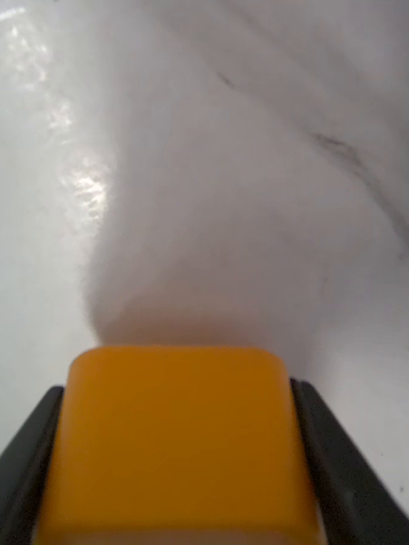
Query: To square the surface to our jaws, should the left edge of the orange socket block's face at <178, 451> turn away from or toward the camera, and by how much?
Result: Turn it 3° away from the camera.
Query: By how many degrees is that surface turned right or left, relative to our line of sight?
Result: 2° right.
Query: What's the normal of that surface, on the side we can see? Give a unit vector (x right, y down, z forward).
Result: x=0.09, y=-0.41, z=-0.91
